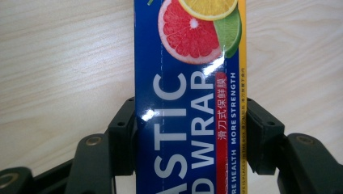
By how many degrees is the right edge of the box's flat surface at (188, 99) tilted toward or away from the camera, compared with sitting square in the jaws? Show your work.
Normal (right, down, forward): [0.04, -0.01, -1.00]
Line between the fingertips: [1.00, 0.00, 0.00]
Result: 2° away
